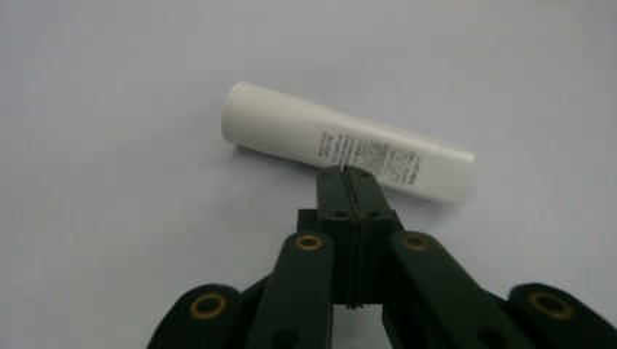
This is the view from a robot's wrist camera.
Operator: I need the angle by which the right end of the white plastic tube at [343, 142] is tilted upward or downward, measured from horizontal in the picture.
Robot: Down by 16°
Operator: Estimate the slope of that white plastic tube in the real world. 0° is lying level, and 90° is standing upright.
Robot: 3°
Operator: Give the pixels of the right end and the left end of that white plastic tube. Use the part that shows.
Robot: [468, 179] and [225, 107]
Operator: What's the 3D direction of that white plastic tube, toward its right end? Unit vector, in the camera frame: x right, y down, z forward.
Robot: [0.95, 0.29, -0.08]
